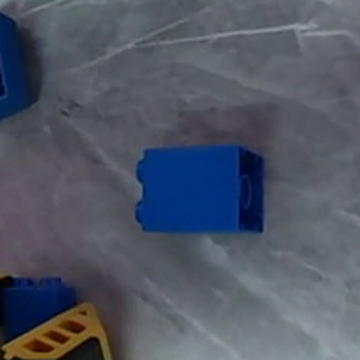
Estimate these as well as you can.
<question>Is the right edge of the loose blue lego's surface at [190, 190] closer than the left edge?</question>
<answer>Yep</answer>
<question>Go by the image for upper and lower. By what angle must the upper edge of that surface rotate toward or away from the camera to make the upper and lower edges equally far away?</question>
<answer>Turn it 5 degrees toward the camera</answer>
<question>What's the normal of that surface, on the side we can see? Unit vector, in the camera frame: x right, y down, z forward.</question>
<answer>(-0.40, -0.10, -0.91)</answer>
